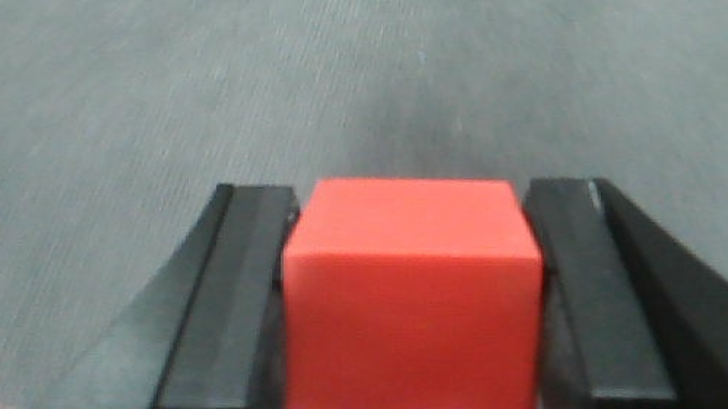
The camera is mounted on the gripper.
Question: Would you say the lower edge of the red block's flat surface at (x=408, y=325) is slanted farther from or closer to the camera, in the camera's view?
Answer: farther from the camera

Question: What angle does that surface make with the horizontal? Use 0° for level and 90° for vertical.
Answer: 39°

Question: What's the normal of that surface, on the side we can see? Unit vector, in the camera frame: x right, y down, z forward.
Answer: x=-0.06, y=0.50, z=-0.87

